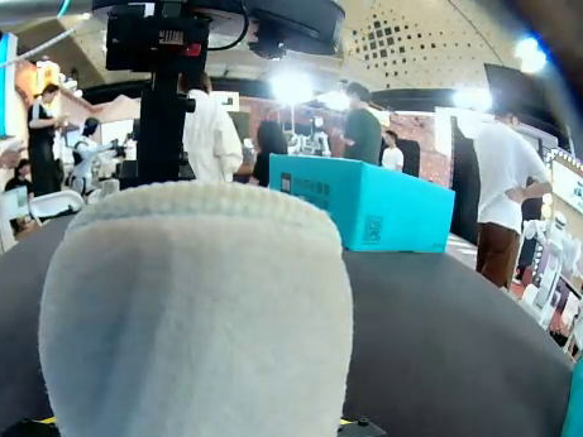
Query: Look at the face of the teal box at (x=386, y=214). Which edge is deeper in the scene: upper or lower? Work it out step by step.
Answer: Normal (right, down, forward): x=0.43, y=0.25, z=-0.87
Result: Lower.
